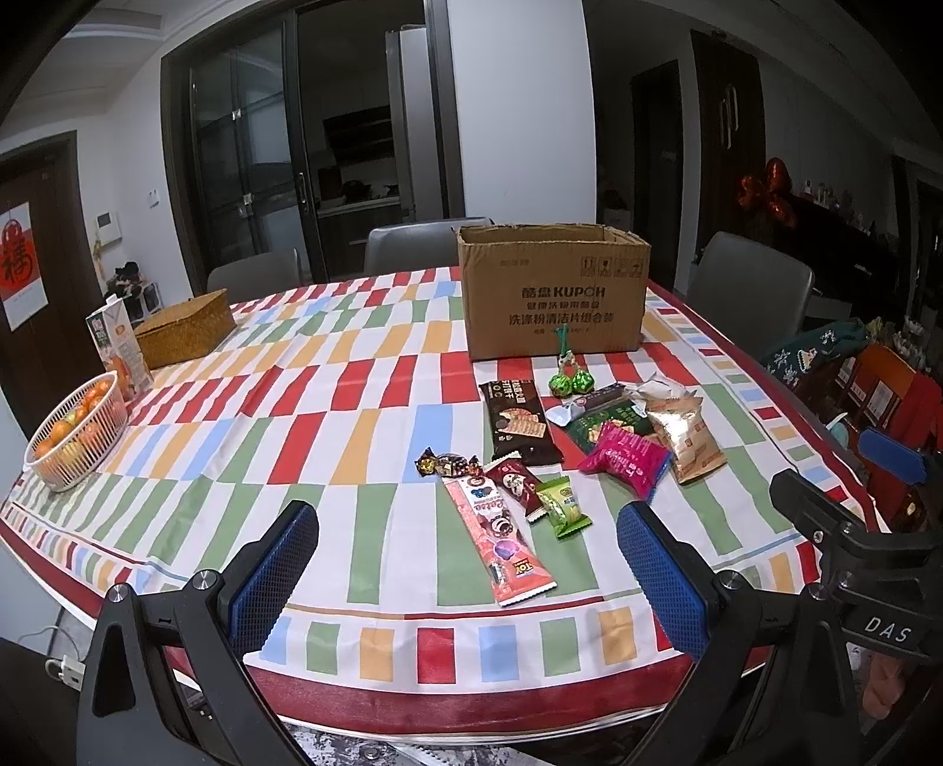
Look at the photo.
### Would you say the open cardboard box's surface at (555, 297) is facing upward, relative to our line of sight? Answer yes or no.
No

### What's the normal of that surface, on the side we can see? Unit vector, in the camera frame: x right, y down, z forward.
(0.03, 0.56, -0.83)

